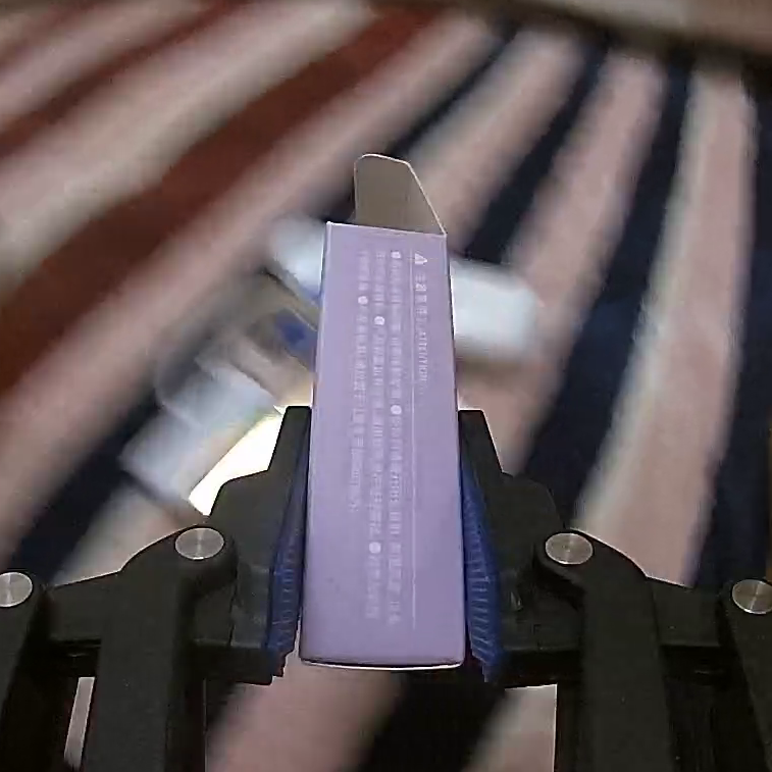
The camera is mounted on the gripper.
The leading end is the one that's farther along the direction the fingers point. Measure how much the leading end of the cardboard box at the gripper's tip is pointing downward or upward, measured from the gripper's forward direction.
upward by 34 deg

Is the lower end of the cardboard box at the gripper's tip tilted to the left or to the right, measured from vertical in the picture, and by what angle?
0 deg

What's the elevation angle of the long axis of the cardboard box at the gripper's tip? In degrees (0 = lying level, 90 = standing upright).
4 deg

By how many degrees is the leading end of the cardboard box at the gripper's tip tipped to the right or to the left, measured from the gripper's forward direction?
to the right by 1 deg

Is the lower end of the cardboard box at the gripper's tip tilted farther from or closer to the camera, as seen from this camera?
closer to the camera

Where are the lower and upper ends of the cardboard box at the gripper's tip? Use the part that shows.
(385, 668) and (384, 155)

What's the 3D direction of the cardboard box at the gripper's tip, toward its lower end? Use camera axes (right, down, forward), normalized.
[0.00, 0.87, -0.50]

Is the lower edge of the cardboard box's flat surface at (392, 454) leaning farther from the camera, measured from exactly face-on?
no

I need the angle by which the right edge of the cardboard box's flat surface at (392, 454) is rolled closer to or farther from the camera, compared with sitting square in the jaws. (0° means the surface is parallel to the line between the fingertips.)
farther from the camera by 5 deg

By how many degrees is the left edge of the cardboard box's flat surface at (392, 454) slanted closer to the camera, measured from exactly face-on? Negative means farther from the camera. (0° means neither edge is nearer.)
7

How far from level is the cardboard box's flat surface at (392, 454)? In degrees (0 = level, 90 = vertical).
8 deg

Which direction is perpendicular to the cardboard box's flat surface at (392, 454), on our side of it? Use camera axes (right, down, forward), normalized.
[0.11, -0.46, -0.88]

